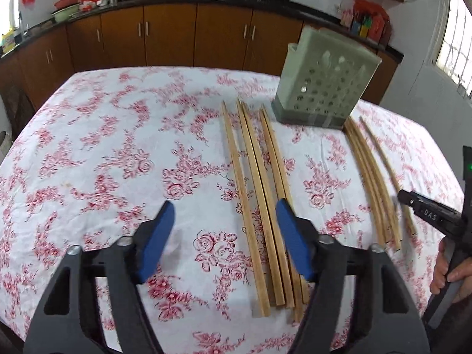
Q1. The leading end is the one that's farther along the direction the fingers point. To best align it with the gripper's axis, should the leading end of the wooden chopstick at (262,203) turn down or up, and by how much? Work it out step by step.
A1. Ends: upper (237,99); lower (280,305)
Axis, lower to upper (right, down, forward): [-0.13, -0.82, 0.56]
Fingers: [-0.06, -0.38, 0.92]
Result: Turn it down by 33 deg.

